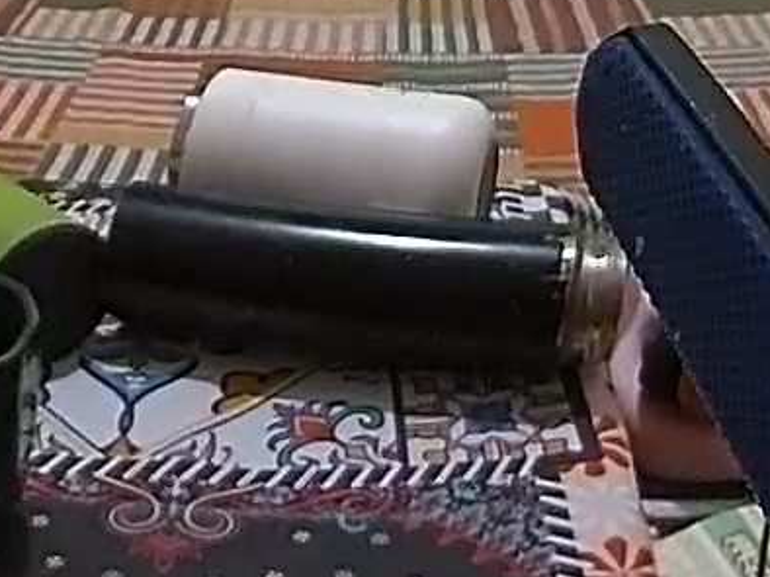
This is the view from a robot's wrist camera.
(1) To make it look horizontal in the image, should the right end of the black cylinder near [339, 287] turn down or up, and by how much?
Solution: Turn it 6 deg up
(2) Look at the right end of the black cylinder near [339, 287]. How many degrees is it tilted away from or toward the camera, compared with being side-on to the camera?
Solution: 8 deg toward the camera
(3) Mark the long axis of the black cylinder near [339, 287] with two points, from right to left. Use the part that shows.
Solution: [578, 304] and [101, 256]
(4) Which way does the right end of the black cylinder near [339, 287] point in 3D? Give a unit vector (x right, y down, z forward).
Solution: [0.99, 0.12, -0.11]
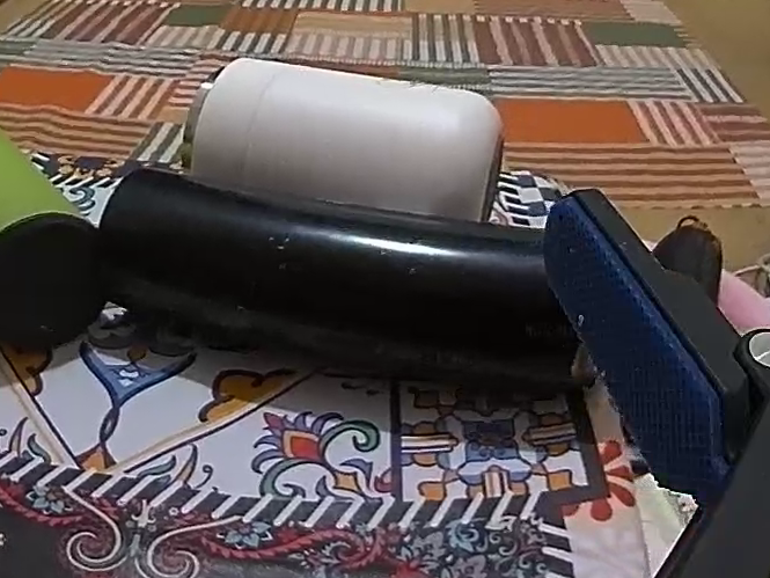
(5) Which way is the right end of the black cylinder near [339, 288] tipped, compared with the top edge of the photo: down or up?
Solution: Down
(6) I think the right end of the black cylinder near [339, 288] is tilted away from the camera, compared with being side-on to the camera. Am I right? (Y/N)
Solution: N
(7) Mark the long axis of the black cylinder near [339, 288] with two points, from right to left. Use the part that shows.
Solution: [583, 326] and [98, 227]
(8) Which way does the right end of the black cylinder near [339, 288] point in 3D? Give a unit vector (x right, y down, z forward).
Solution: [0.97, 0.20, -0.10]
